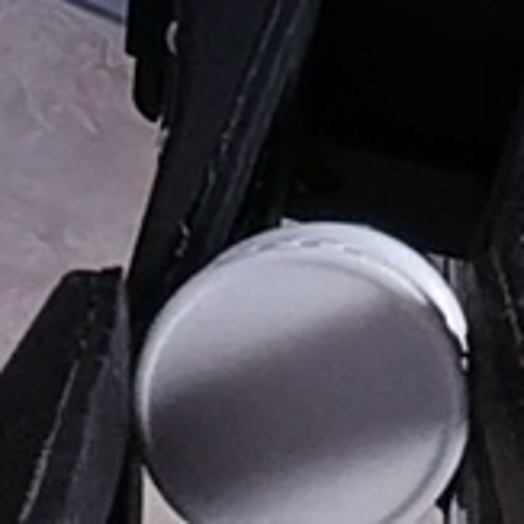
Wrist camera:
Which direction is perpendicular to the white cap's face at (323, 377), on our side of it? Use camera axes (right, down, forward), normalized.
(-0.08, 0.08, -0.99)
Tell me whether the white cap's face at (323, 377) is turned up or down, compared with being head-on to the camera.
Down
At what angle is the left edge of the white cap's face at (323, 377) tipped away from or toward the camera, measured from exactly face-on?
Away by 2 deg
